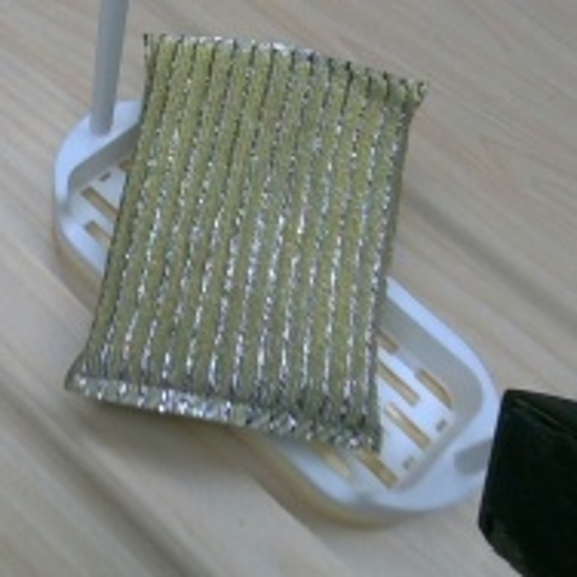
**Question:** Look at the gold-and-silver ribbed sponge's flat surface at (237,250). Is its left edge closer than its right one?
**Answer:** yes

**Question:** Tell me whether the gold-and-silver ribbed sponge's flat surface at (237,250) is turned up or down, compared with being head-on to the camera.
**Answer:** up

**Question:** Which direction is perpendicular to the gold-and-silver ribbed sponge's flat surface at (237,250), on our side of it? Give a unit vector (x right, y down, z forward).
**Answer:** x=0.24, y=-0.40, z=-0.88

